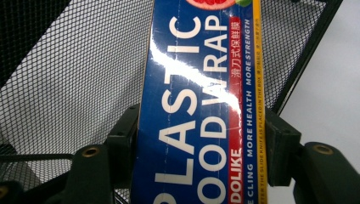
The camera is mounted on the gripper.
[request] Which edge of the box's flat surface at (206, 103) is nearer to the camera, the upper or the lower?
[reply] Lower
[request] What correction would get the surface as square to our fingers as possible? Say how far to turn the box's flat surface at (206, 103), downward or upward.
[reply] Turn it down by 29 degrees
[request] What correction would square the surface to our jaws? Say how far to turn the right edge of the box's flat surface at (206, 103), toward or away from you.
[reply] Turn it away from me by 6 degrees
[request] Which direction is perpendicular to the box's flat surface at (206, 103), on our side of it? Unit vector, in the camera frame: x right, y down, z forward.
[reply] x=-0.09, y=-0.19, z=-0.98
